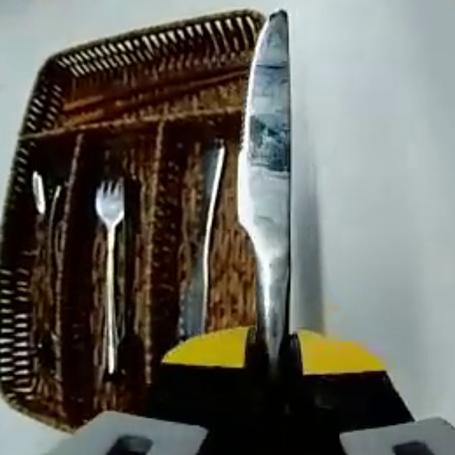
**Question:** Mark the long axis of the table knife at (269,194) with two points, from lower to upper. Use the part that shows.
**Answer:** (272,377) and (268,11)

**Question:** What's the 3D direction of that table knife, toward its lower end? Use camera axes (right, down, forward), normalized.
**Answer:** x=-0.02, y=0.98, z=-0.19

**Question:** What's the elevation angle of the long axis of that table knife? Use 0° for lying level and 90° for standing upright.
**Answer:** 0°

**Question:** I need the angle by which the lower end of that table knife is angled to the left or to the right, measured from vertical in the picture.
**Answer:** 1° right

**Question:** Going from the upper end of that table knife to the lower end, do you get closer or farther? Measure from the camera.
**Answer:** closer

